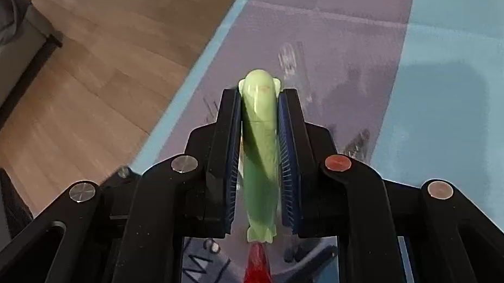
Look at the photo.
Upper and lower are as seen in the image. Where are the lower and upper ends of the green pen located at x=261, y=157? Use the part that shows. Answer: x=263, y=243 and x=258, y=69
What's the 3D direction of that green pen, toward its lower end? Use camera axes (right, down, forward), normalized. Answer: (0.03, 0.96, 0.28)
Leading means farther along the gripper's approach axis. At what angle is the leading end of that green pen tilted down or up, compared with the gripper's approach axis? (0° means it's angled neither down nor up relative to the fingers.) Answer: Up by 69°.
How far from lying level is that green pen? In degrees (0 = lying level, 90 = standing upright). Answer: 35°.
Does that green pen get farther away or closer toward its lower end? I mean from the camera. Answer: Farther away.
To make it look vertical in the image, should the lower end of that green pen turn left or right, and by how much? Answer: Turn it left by 2°.
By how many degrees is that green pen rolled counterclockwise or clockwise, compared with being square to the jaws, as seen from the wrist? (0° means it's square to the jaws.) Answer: Counterclockwise by 2°.
